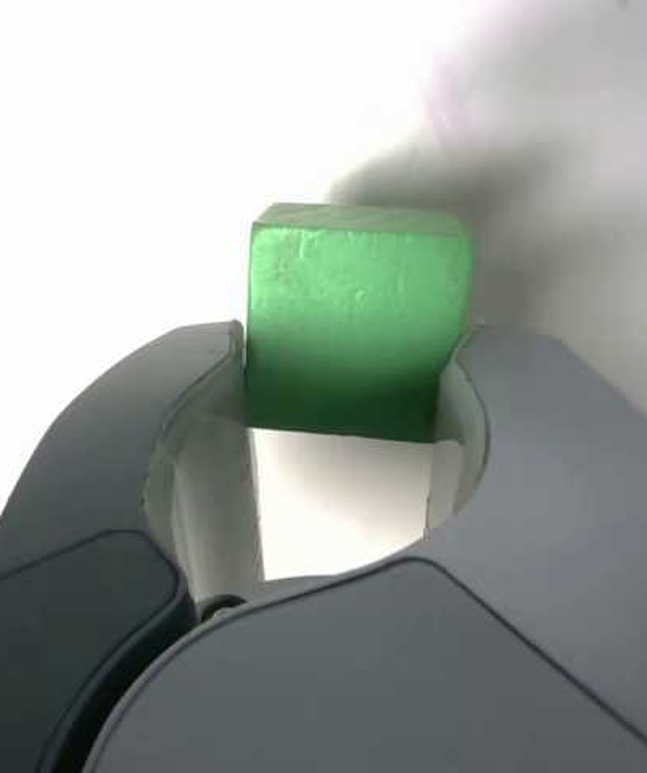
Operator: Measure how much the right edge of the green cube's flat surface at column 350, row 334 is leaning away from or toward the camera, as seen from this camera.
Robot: 2 degrees toward.
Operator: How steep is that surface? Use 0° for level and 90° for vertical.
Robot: 12 degrees.
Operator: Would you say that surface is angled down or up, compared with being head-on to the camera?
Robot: Down.
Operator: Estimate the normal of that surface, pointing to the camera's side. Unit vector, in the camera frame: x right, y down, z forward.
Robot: (-0.08, 0.26, -0.96)
